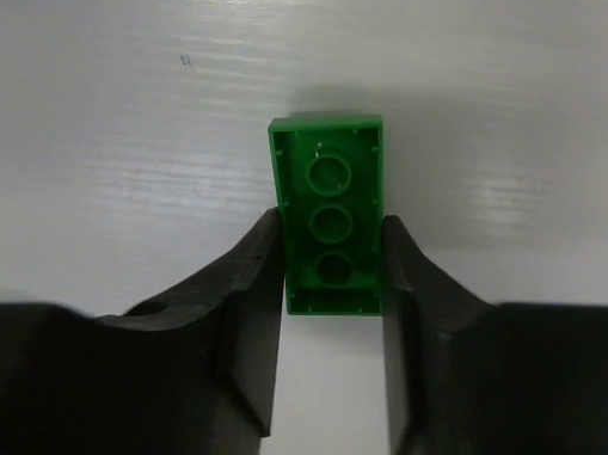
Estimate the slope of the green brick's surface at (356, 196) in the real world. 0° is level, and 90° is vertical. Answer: 5 degrees
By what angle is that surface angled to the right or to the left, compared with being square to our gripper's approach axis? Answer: 1 degree to the right
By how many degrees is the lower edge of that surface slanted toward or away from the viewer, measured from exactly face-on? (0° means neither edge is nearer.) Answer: 21 degrees away from the viewer
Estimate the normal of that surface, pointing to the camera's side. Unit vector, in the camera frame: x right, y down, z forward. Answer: x=-0.09, y=0.41, z=-0.91
